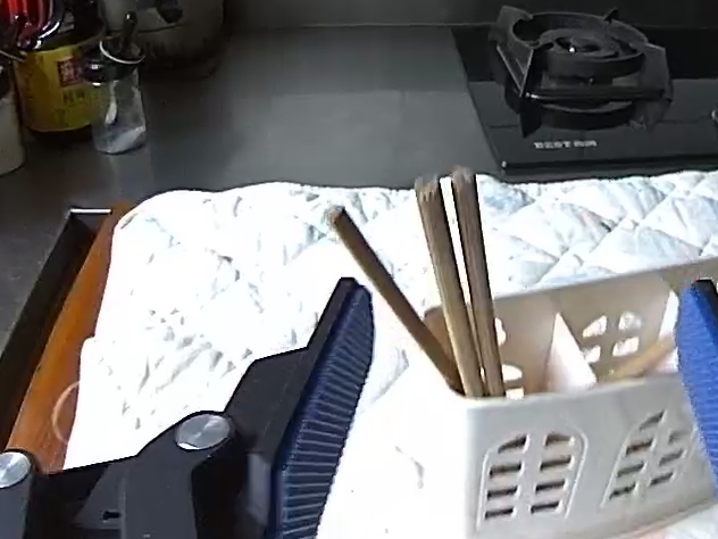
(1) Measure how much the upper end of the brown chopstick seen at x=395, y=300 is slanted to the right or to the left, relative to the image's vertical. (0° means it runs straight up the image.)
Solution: 36° to the left
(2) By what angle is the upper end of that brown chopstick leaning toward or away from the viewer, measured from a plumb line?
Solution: 7° toward the viewer
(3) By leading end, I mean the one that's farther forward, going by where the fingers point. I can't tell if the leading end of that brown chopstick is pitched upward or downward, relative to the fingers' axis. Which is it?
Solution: downward
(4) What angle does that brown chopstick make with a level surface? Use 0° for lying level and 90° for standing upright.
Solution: 64°
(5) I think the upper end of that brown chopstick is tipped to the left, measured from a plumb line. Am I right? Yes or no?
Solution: yes
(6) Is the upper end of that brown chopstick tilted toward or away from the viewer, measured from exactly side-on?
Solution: toward the viewer
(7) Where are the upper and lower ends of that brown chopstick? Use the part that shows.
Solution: x=330, y=209 and x=463, y=389
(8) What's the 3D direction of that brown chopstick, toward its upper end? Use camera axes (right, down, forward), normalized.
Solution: [-0.47, -0.64, -0.61]
